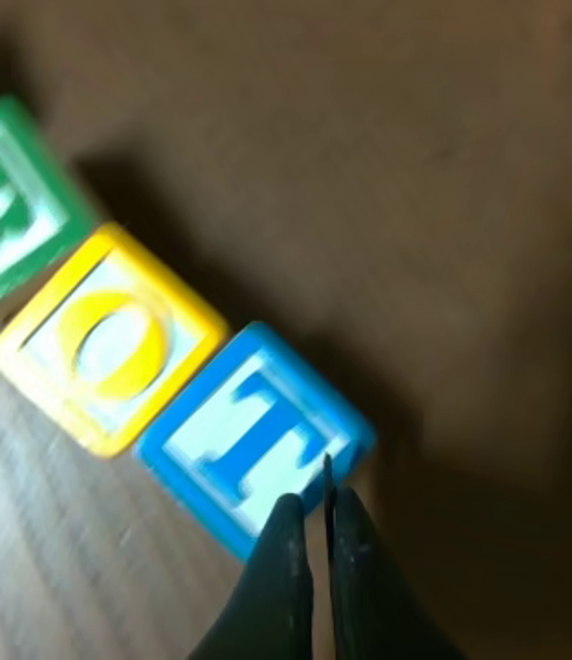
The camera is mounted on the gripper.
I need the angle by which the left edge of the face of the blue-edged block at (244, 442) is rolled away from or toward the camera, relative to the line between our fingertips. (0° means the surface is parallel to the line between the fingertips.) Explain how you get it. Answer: Normal (right, down, forward): x=0.02, y=-0.14, z=-0.99
Line between the fingertips: x=1.00, y=0.01, z=-0.03
Result: 3 degrees toward the camera
